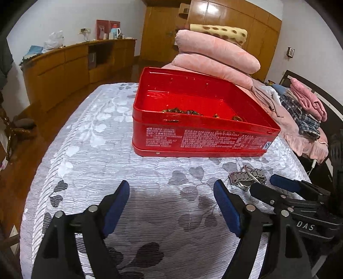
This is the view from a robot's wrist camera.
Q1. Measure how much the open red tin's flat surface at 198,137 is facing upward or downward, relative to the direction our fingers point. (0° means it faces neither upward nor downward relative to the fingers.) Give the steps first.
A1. Normal (right, down, forward): [0.12, 0.67, -0.73]
Fingers: [-0.01, -0.22, 0.98]
Result: 30 deg down

